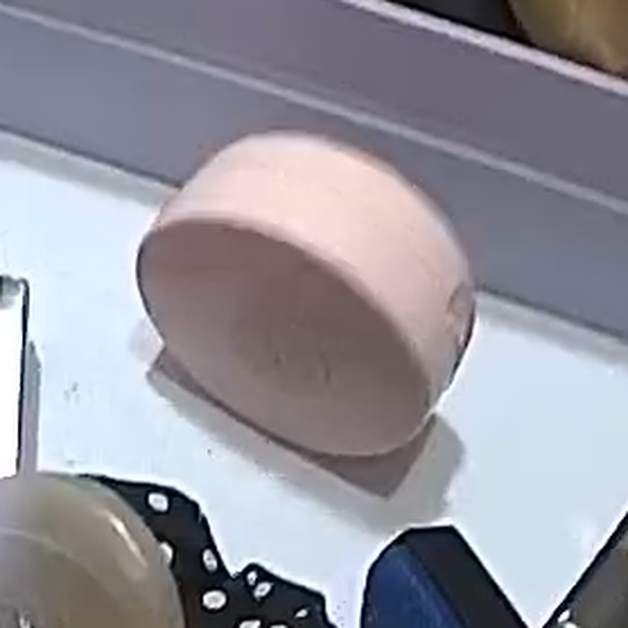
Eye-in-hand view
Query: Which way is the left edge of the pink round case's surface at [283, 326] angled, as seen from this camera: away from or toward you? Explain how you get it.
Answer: Normal (right, down, forward): x=-0.46, y=0.68, z=-0.57
Result: away from me
